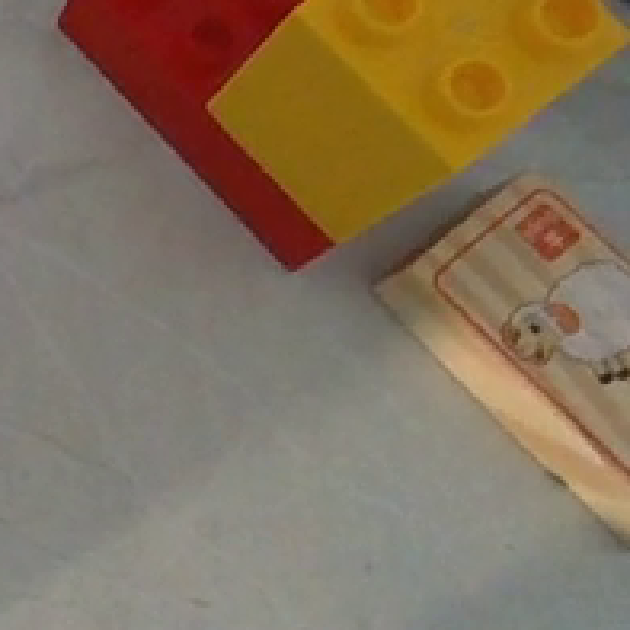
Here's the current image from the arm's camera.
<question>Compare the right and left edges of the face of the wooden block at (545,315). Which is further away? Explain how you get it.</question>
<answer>Normal (right, down, forward): x=0.34, y=-0.20, z=-0.92
Result: Right.</answer>
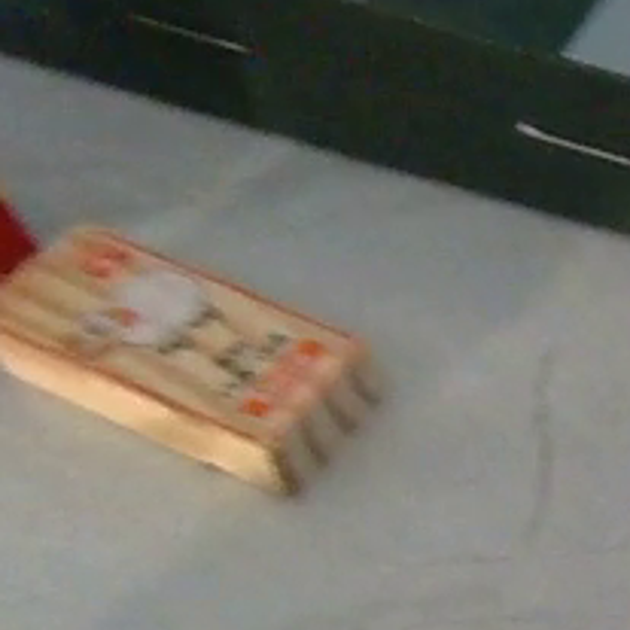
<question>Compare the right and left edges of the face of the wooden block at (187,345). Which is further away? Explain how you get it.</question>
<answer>Normal (right, down, forward): x=-0.25, y=-0.65, z=-0.71
Result: Left.</answer>
